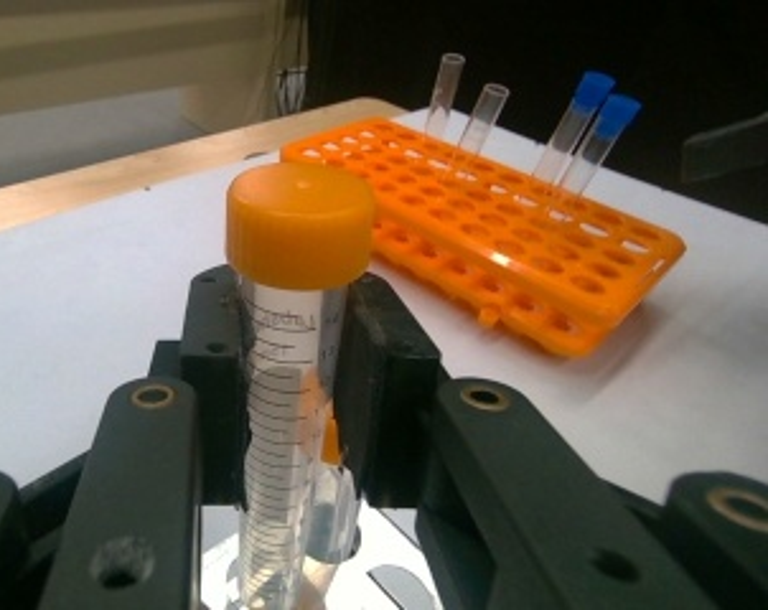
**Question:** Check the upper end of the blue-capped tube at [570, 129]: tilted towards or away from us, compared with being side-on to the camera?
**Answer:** towards us

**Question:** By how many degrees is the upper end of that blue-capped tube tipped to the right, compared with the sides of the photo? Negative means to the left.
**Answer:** 31

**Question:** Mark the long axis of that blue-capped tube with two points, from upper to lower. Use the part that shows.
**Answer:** [603, 73] and [540, 180]

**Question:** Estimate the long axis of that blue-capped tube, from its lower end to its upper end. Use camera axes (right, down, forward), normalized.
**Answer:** [0.26, -0.64, -0.72]

